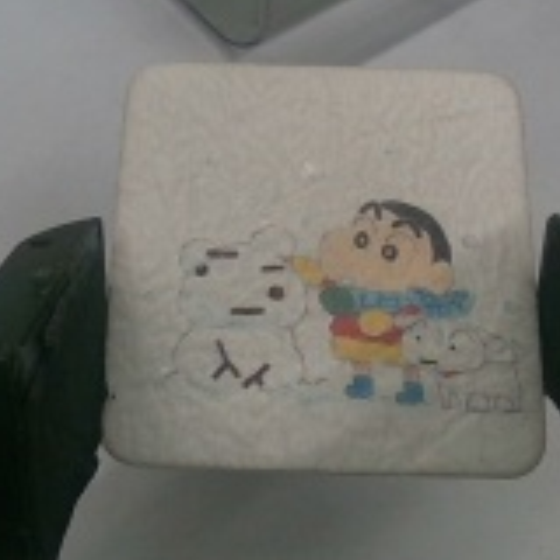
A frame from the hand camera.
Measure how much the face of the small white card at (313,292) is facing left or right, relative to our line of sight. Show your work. Normal (right, down, forward): x=0.04, y=-0.25, z=-0.97
Result: right by 5°
